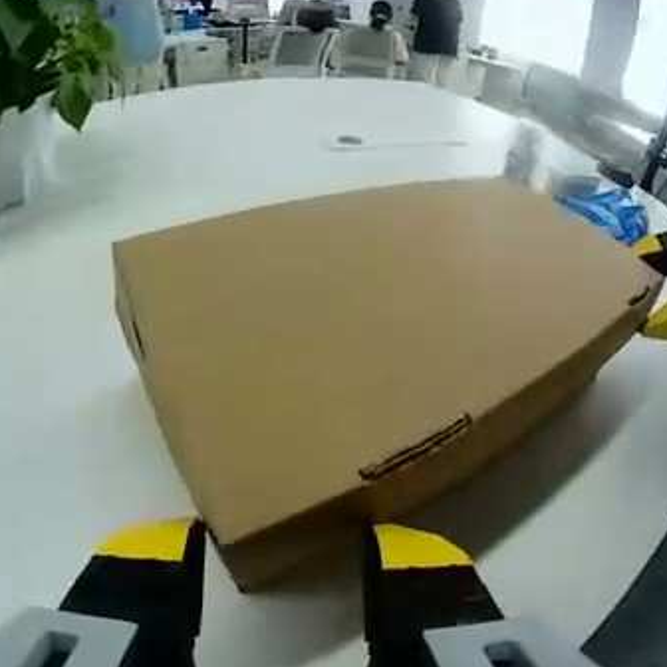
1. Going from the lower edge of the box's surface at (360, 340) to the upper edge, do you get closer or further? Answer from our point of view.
Further
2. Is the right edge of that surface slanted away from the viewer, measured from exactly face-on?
Yes
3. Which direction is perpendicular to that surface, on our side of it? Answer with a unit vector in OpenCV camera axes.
x=0.09, y=-0.73, z=-0.68
